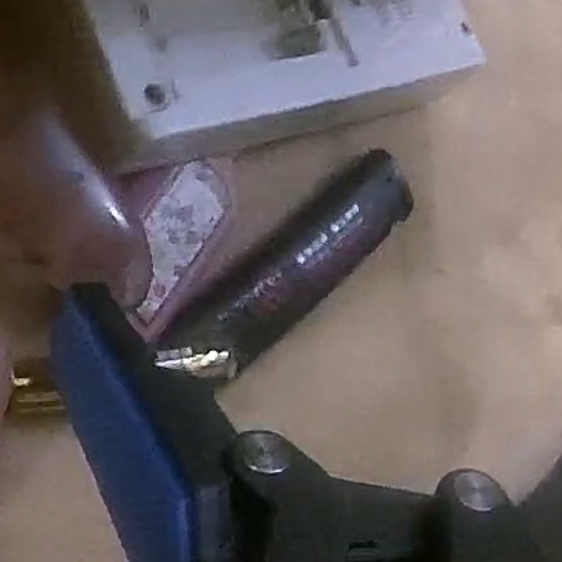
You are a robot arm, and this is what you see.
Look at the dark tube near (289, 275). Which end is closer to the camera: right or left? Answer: left
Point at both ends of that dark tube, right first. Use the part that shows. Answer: (398, 163) and (171, 379)
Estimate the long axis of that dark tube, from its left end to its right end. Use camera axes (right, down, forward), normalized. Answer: (0.62, -0.55, 0.55)
